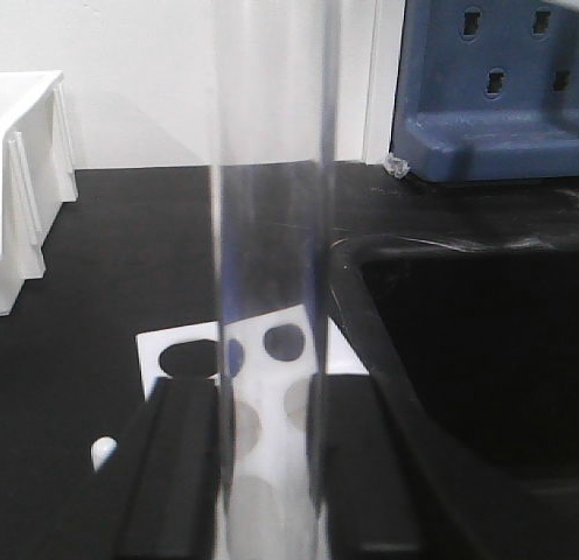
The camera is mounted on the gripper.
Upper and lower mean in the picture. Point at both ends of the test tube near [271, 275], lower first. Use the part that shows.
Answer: [267, 559] and [274, 0]
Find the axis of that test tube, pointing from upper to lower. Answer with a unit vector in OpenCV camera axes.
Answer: (-0.02, 0.96, 0.28)
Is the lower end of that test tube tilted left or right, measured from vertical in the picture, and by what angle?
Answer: 1 deg left
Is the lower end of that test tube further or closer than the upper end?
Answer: Further
